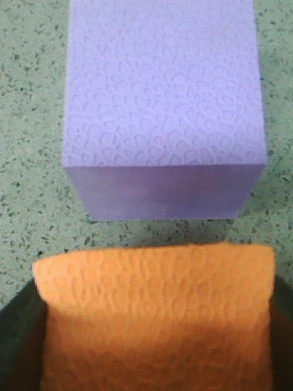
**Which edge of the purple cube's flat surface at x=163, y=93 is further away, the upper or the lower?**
The upper edge

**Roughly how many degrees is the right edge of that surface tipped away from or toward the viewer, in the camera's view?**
1° toward the viewer

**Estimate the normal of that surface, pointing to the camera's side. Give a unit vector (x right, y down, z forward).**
[-0.05, -0.31, -0.95]

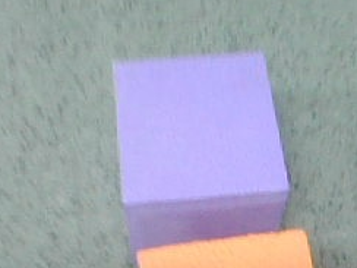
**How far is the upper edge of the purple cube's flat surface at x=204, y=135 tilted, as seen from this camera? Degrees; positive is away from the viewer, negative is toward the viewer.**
29

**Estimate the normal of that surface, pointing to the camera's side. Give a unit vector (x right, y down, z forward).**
[0.00, -0.49, -0.87]

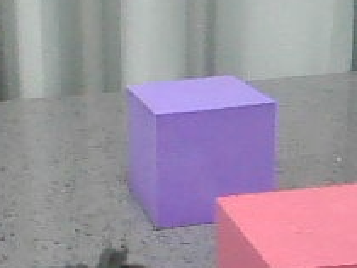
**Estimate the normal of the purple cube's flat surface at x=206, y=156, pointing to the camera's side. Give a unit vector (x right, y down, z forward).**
[0.29, 0.28, -0.91]

